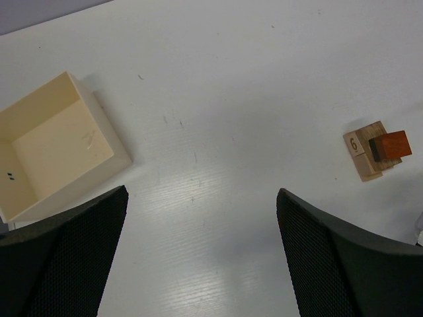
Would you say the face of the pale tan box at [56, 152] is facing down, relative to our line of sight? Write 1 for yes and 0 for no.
0
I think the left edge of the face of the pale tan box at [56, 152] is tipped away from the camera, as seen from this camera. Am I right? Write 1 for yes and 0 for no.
1
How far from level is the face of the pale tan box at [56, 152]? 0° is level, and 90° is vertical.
1°.
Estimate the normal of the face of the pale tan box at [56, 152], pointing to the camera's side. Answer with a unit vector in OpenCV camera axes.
x=-0.09, y=-0.17, z=-0.98
